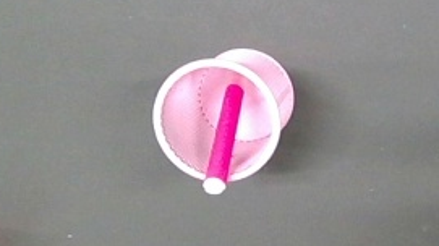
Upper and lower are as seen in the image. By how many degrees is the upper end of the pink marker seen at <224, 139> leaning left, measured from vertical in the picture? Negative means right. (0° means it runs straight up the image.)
-12

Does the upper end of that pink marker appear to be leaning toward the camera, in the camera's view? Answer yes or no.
No

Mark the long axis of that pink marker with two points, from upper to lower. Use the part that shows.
<235, 84> and <213, 194>

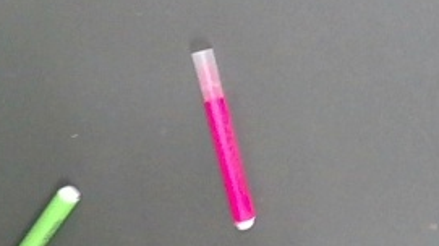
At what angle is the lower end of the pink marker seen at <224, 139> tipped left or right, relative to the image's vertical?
Right by 14 degrees

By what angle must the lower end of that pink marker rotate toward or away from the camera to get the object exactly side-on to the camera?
Turn it toward the camera by 5 degrees

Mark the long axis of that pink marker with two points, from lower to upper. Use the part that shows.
<247, 229> and <202, 50>

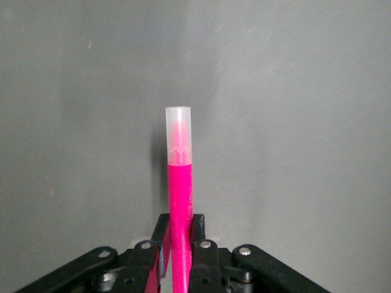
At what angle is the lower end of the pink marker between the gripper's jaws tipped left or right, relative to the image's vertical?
Right by 1 degree

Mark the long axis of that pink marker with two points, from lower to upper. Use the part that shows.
<182, 292> and <179, 107>

